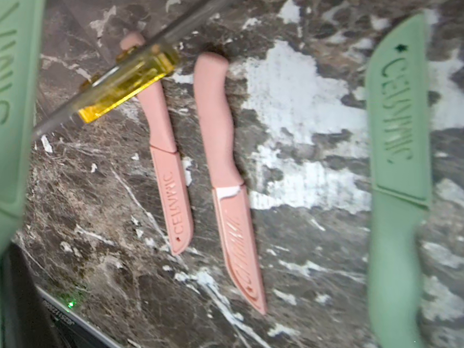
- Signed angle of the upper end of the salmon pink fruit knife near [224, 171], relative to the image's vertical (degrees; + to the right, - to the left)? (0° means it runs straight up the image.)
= -11
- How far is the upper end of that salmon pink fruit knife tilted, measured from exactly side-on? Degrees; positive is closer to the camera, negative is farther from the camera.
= 28
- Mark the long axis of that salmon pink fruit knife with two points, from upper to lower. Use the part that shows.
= [200, 54] and [252, 312]
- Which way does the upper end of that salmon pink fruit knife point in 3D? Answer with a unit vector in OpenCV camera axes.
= [-0.09, -0.89, -0.45]
